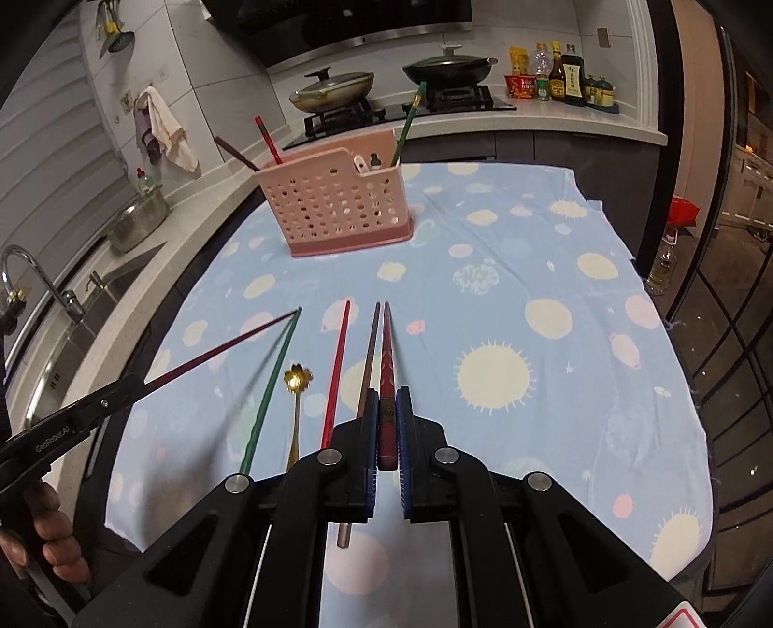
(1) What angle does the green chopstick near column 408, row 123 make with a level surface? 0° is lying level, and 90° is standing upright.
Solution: 58°
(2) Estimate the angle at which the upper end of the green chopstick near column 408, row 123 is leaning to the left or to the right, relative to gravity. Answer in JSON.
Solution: {"direction": "right", "degrees": 30}
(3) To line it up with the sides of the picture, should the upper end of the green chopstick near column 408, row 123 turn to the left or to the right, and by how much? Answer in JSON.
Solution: {"turn": "left", "degrees": 21}
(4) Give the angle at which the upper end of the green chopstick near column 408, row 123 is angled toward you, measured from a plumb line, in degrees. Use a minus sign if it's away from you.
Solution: -13
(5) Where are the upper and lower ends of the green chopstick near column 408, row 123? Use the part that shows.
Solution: column 424, row 81 and column 392, row 167
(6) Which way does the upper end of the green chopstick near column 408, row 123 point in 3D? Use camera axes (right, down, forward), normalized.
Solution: [0.31, -0.78, -0.55]
